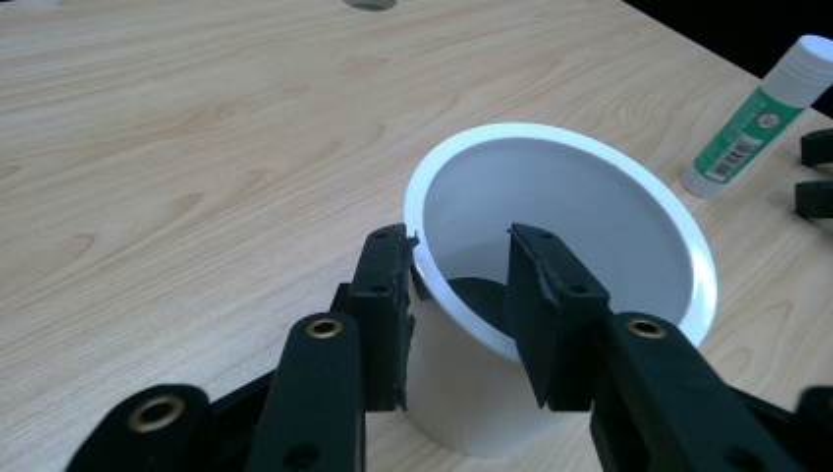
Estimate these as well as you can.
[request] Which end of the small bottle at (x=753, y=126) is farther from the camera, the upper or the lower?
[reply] lower
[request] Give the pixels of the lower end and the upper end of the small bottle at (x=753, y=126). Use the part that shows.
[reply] (x=693, y=194) and (x=832, y=40)
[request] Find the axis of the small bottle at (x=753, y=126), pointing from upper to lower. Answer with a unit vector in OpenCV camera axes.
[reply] [-0.11, 0.62, 0.78]
